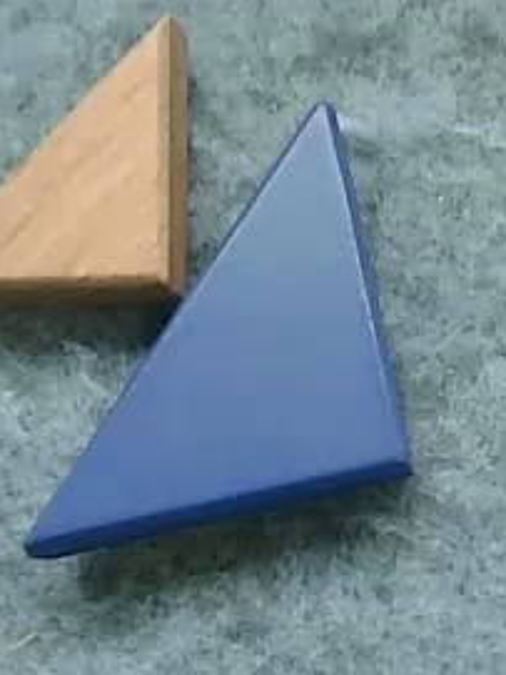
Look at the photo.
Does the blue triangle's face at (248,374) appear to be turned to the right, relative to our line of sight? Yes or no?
no

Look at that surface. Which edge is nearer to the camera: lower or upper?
lower

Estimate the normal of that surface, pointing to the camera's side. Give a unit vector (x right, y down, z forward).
[-0.27, -0.34, -0.90]

